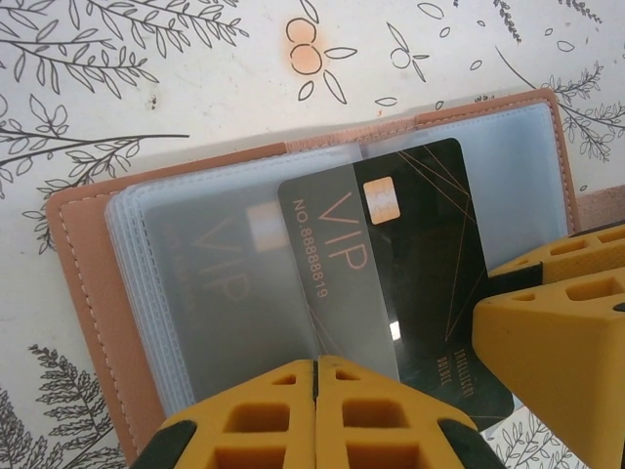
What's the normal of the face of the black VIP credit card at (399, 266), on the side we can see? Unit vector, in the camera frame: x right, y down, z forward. (0.31, 0.03, -0.95)
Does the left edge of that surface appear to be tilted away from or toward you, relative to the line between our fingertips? Toward me
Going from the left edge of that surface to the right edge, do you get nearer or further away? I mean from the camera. Further away
